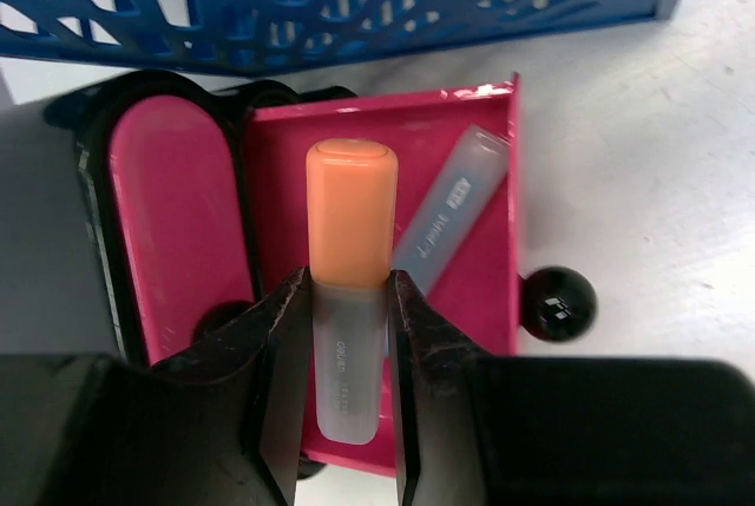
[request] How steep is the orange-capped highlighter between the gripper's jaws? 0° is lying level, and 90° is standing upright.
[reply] 13 degrees
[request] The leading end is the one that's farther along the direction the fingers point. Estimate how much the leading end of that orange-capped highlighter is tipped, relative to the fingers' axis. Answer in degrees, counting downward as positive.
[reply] -68
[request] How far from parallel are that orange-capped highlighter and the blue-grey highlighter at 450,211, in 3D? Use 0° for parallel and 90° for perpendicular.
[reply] 24 degrees
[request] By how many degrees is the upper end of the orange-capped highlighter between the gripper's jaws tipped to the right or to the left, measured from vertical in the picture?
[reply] 1 degree right
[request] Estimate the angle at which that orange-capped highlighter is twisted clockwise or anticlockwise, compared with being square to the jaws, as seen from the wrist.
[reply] 3 degrees clockwise
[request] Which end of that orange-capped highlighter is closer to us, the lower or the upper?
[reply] Upper
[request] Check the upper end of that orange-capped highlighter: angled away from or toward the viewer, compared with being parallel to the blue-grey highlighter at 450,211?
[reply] Toward
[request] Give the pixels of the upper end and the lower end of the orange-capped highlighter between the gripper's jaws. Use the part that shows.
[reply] 354,139 and 347,443
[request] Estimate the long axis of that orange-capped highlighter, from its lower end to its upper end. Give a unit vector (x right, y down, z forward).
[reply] x=0.05, y=-0.85, z=-0.53
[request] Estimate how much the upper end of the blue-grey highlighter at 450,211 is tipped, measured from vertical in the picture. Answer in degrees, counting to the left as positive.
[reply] -30
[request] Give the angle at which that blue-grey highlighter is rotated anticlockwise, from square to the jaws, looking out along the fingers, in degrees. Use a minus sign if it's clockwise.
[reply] -28
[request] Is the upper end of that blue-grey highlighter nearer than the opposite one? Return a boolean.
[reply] True
